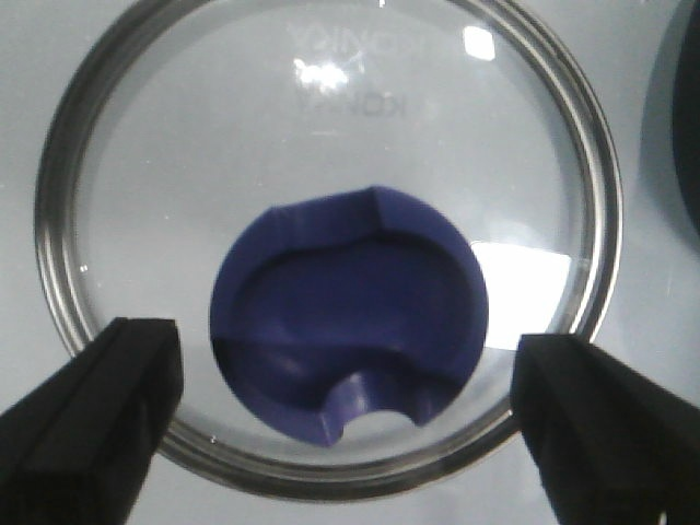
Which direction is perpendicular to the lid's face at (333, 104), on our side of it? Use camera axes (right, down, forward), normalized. [0.07, 0.31, -0.95]
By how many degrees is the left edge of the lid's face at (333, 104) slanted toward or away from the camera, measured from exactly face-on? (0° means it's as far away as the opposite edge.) 2° toward
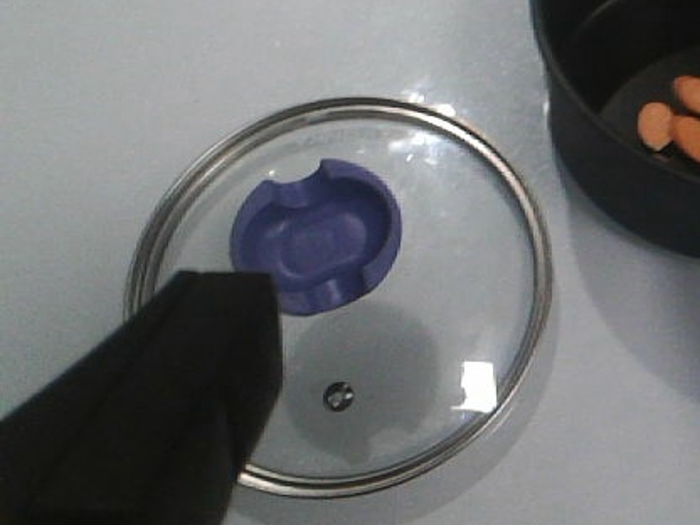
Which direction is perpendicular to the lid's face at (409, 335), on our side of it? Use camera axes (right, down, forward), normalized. [-0.20, -0.33, -0.92]
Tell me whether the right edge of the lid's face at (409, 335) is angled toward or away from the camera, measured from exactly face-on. toward
